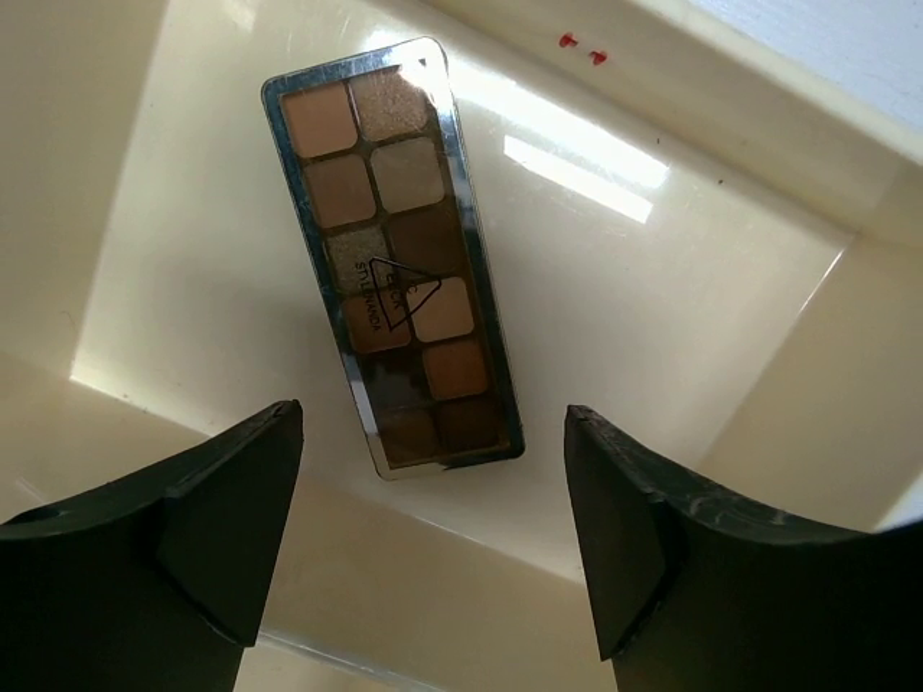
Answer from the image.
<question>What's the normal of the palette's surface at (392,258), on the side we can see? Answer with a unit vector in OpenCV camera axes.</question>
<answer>(0.05, 0.31, -0.95)</answer>
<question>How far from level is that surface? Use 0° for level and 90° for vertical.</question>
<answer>3 degrees</answer>
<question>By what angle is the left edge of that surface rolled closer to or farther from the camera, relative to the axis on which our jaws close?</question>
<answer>2 degrees closer</answer>
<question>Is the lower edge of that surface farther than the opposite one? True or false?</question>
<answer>true</answer>
